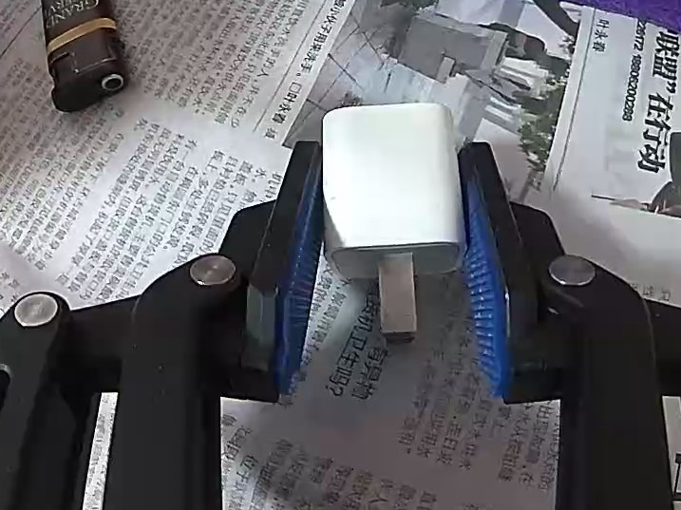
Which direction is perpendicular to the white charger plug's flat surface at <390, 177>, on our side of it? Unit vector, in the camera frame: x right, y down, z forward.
[-0.16, -0.23, -0.96]

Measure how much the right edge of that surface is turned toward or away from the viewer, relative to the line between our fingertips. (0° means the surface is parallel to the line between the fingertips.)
5° toward

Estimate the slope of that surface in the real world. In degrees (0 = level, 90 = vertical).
2°

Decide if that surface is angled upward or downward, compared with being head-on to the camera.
up

